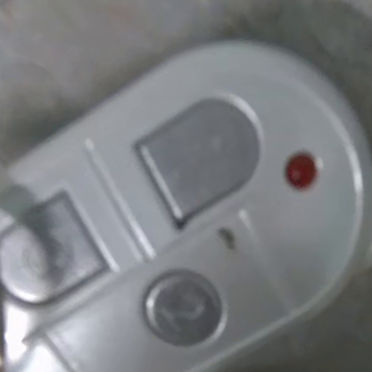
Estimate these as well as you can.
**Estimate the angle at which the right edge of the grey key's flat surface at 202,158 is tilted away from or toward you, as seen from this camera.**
4° toward.

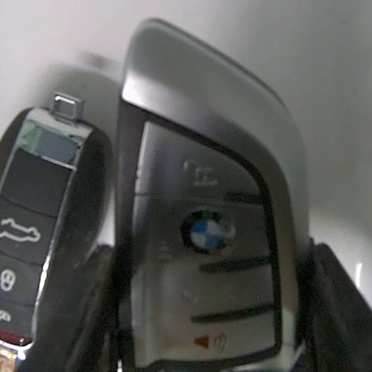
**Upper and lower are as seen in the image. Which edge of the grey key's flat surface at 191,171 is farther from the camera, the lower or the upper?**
Lower.

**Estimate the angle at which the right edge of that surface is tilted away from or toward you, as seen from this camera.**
4° away.

